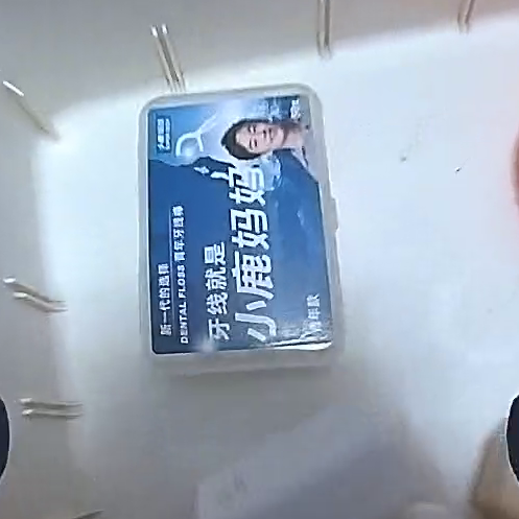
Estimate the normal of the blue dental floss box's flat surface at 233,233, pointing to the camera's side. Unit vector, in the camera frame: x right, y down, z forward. (-0.05, -0.24, -0.97)
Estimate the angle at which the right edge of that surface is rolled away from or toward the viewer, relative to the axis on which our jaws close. Toward the viewer by 5 degrees.
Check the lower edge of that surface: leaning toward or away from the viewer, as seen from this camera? Toward the viewer.
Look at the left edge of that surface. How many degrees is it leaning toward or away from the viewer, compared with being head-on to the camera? Away from the viewer by 6 degrees.
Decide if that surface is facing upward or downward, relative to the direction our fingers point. Upward.
